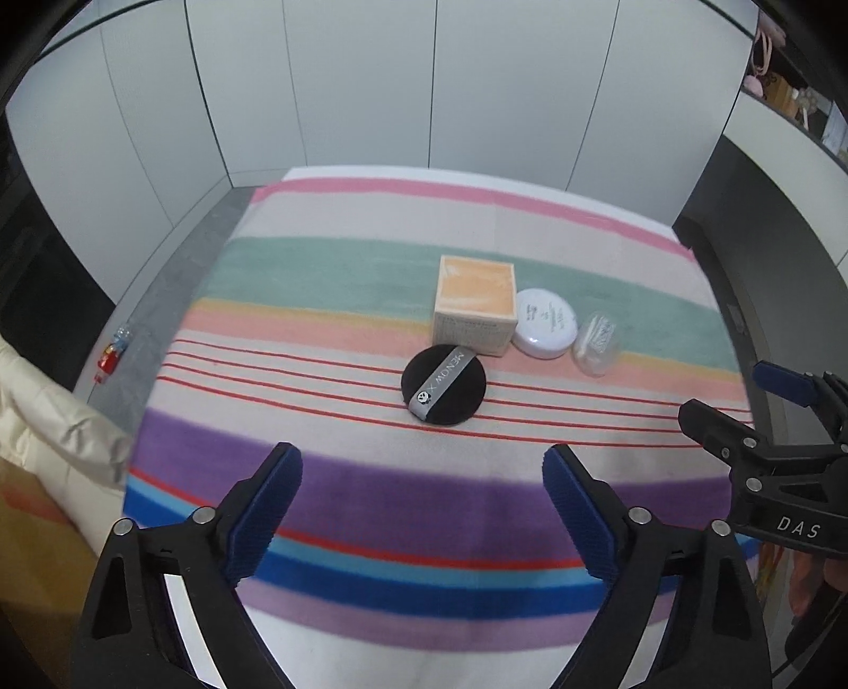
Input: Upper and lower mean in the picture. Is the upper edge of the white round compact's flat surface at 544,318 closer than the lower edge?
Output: No
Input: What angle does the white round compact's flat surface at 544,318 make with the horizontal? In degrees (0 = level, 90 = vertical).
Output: 1°
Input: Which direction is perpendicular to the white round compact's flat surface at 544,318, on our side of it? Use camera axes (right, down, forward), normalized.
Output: [0.02, -0.52, -0.85]
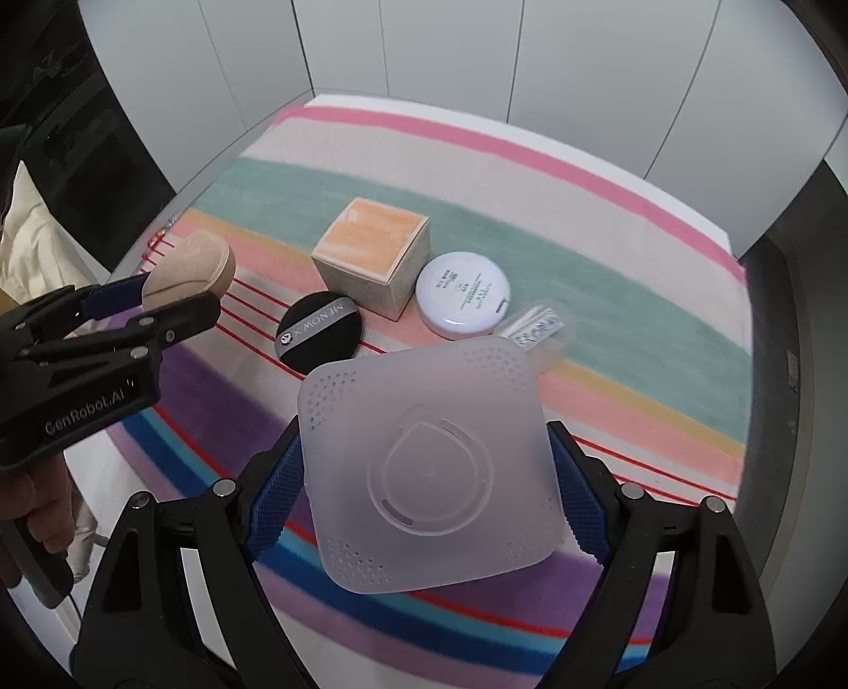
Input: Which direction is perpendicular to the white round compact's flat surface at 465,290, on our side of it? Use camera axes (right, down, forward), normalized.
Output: [-0.03, -0.37, -0.93]
